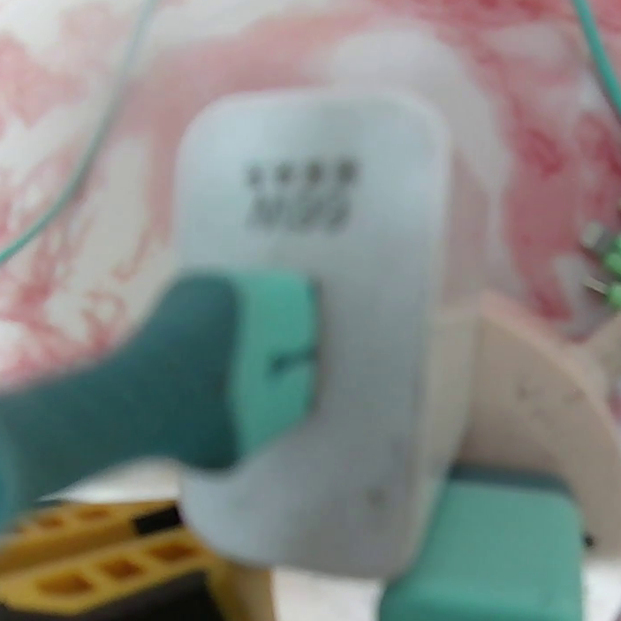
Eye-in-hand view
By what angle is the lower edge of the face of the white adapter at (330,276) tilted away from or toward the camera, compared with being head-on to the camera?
2° away
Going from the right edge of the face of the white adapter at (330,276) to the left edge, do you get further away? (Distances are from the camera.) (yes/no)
yes
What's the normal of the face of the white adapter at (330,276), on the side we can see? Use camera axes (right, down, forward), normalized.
(-0.33, 0.09, -0.94)
